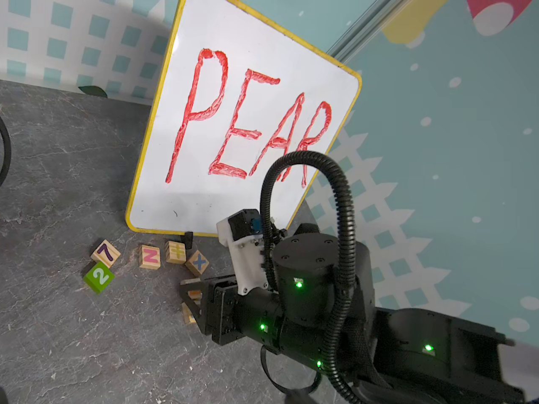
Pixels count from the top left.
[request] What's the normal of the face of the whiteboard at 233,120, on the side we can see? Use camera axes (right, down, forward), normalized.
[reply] x=0.68, y=0.43, z=-0.60
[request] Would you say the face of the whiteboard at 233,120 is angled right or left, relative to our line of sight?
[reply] Right.
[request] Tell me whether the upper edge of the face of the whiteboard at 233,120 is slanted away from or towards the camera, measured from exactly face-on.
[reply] Towards.
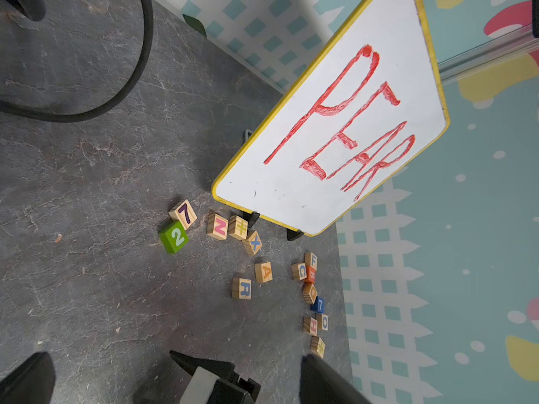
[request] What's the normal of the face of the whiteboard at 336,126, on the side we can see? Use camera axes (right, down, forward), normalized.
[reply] x=0.51, y=0.69, z=-0.51
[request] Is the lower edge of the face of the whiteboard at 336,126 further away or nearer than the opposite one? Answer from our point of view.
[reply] Further away.
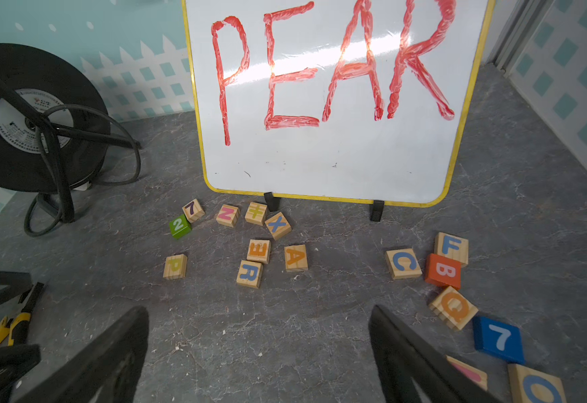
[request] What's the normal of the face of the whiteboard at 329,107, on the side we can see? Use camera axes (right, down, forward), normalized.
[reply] x=-0.17, y=0.36, z=-0.92
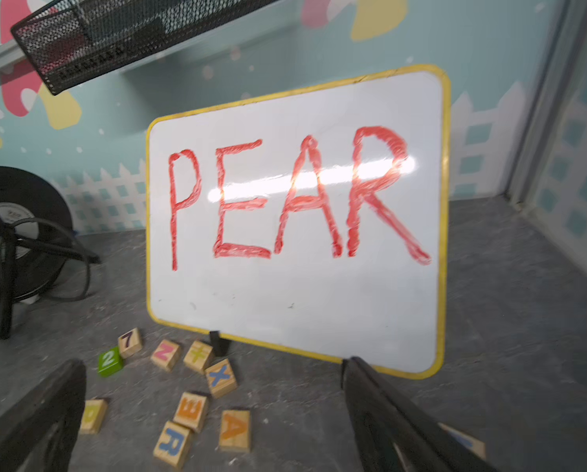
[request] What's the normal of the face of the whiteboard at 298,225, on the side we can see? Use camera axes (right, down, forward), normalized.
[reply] x=-0.18, y=0.05, z=-0.98
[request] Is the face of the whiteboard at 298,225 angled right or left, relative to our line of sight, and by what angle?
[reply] Left by 9 degrees.
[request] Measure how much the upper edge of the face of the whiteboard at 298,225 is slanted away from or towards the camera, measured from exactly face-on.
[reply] Towards by 1 degree.
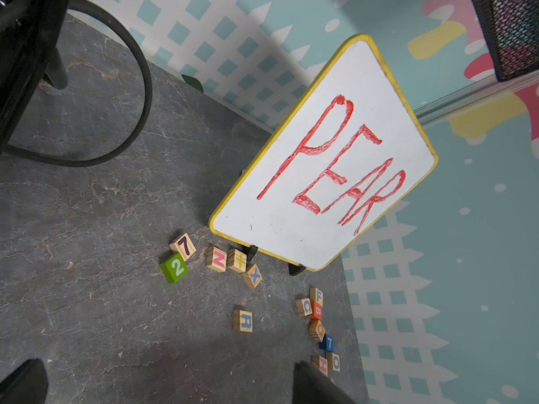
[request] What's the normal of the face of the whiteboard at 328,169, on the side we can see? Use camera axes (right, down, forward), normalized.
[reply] x=0.53, y=0.58, z=-0.62
